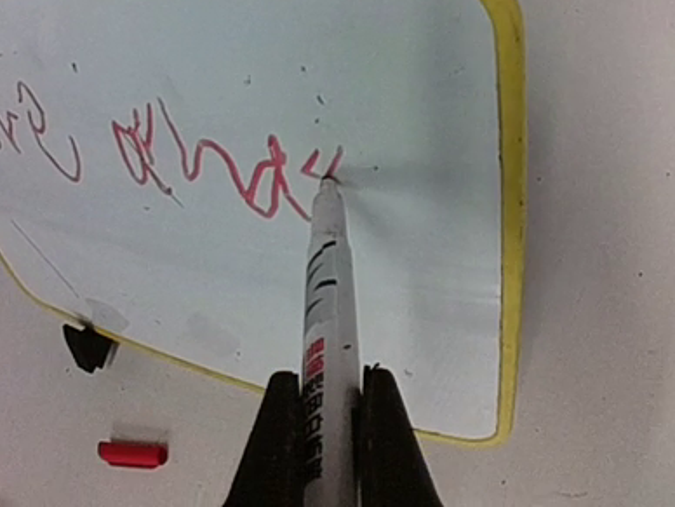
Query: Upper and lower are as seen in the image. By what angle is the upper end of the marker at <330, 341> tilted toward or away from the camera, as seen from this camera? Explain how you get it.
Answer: Ends: upper <329, 176>; lower <331, 506>
Axis, lower to upper (right, down, forward): (-0.01, -0.51, 0.86)
Result: 56 degrees away
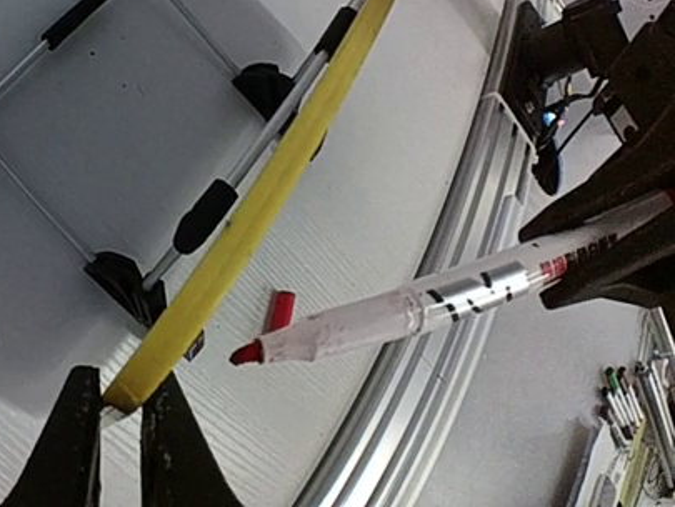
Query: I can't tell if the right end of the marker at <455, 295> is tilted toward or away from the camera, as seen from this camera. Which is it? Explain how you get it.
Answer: Ends: right <670, 200>; left <232, 359>
Axis, left to right (right, down, forward): (0.89, -0.20, 0.40)
Result: Away
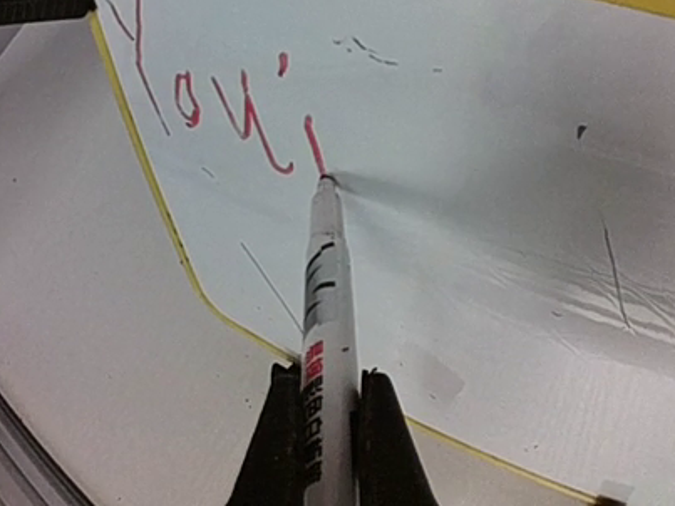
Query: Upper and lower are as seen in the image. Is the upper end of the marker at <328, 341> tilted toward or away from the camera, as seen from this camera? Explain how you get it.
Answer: Ends: upper <326, 176>; lower <329, 505>
Axis, lower to upper (right, down, forward): (-0.02, -0.61, 0.79)
Result: Away
